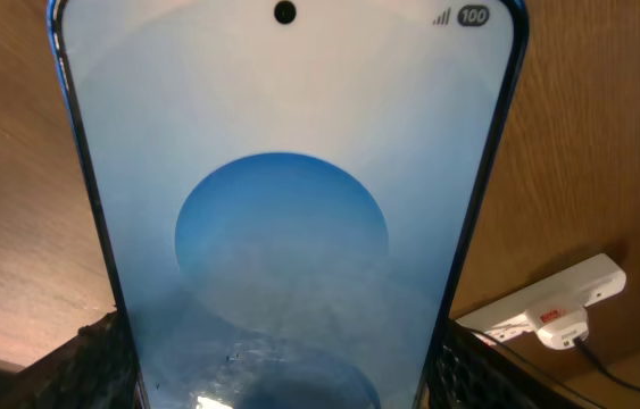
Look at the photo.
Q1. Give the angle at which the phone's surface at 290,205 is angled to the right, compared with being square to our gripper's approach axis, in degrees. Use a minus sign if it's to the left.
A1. 0

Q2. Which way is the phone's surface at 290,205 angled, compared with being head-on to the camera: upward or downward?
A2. Down

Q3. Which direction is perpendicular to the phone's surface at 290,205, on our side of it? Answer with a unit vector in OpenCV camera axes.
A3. (0.07, 0.43, -0.90)

